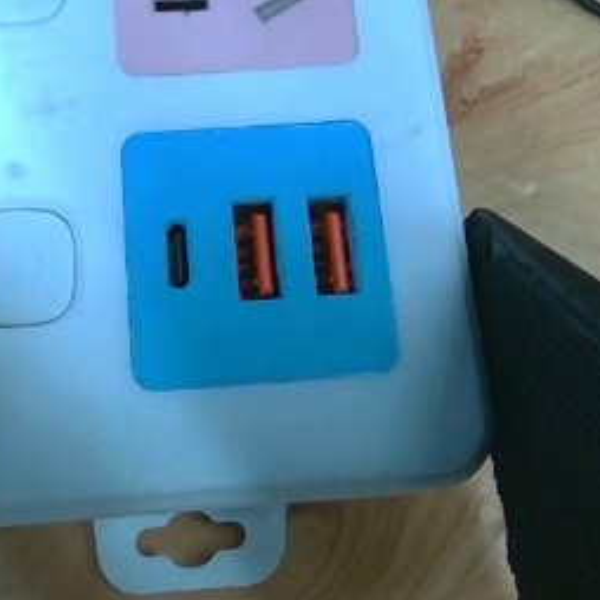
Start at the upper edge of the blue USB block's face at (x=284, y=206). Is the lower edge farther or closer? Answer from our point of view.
Closer.

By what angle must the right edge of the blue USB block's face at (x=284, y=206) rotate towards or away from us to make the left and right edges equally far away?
Turn it 7 degrees towards us.

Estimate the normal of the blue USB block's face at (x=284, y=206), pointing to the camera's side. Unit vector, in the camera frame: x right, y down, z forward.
[0.12, -0.15, -0.98]

